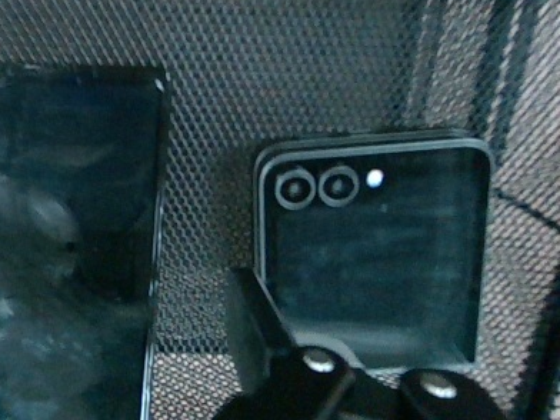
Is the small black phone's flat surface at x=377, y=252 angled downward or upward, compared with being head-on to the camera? downward
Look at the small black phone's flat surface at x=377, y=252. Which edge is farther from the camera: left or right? the right edge
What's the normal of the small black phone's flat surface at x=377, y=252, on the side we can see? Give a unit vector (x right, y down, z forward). x=0.26, y=0.45, z=-0.86
